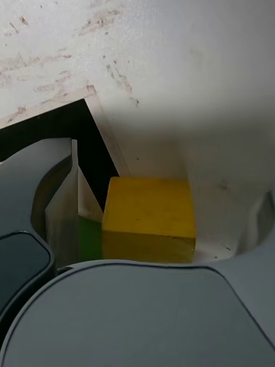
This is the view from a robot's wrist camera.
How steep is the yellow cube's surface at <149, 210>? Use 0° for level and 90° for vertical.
89°

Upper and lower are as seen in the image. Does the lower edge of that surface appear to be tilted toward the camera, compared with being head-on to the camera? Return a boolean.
true

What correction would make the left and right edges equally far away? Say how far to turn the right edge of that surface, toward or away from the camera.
turn it 6° toward the camera

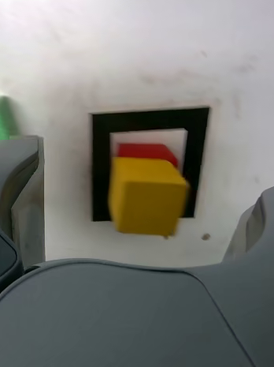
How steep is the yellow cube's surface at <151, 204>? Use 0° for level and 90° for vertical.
2°

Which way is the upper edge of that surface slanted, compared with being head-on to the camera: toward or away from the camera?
toward the camera

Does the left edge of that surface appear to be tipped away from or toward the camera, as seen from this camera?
toward the camera

